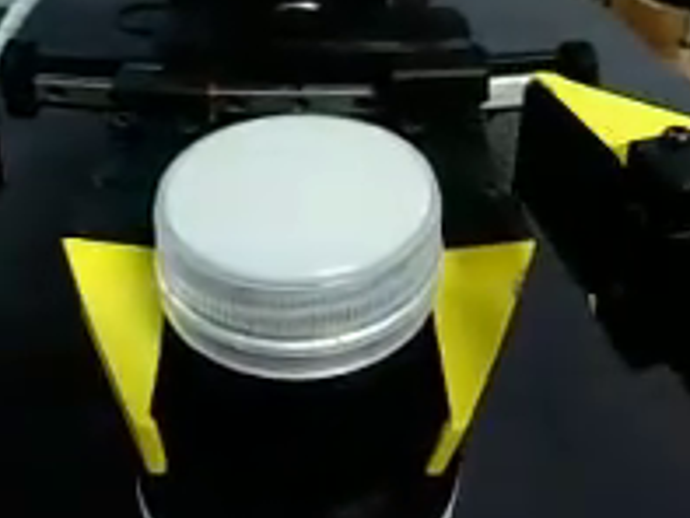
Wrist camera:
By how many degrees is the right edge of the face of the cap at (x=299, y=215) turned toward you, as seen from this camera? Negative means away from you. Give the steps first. Normal (right, down, forward): [0.05, -0.64, -0.76]
Result: -1
